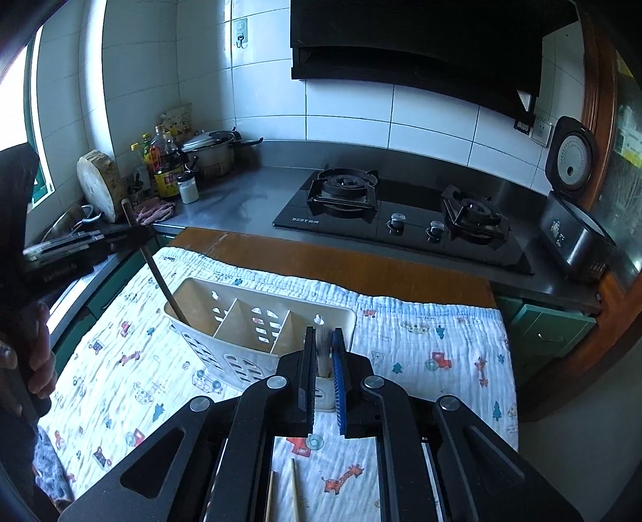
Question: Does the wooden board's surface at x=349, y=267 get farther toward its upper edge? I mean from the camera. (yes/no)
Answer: Yes.

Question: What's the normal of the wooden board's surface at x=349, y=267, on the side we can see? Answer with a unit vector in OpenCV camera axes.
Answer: [0.02, -0.78, -0.62]

